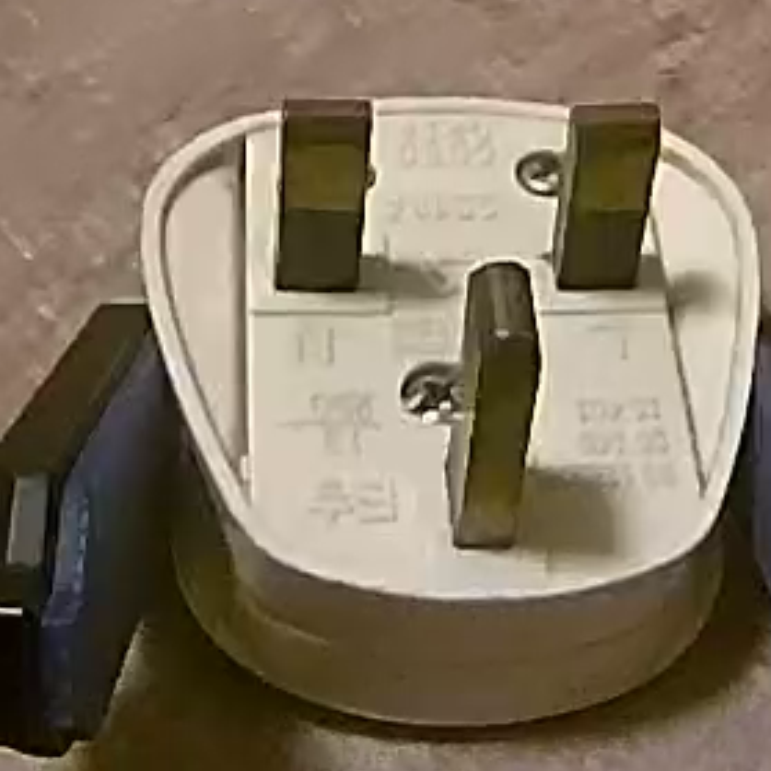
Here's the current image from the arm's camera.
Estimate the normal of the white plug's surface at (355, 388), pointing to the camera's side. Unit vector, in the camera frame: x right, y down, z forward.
x=0.04, y=-0.62, z=-0.78
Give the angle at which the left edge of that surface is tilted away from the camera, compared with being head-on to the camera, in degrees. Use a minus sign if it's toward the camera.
-2
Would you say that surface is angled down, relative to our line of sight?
Nope.
